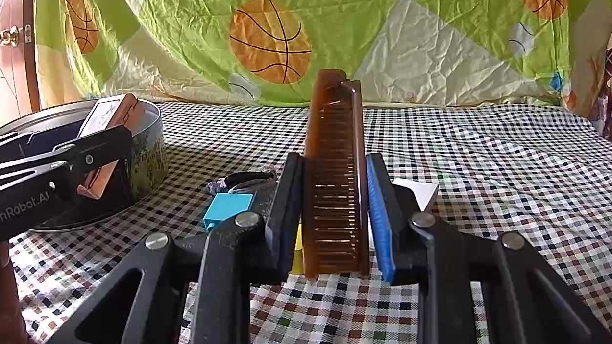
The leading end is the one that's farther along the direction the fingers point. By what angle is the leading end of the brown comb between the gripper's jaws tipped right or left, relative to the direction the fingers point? 1° right.
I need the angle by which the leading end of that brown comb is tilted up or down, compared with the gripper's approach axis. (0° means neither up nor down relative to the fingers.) 36° up.
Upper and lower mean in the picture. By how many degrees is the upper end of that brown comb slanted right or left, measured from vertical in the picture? 0°.
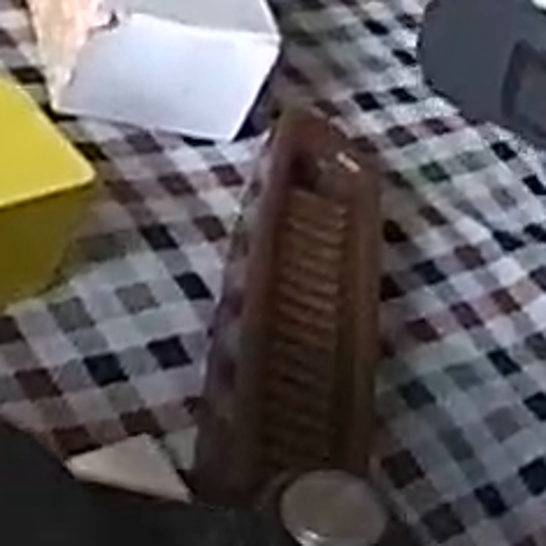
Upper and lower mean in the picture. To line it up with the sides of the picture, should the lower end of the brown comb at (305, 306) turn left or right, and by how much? Turn it 7° right.
